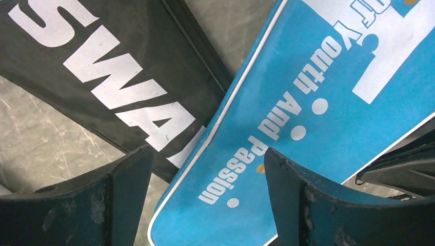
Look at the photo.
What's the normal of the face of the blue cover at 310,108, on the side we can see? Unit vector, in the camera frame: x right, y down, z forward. (0.10, 0.33, -0.94)
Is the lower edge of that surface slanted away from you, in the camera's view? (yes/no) yes
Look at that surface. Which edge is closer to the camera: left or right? the left edge
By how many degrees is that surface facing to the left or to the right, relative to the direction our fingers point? to the right by 7 degrees
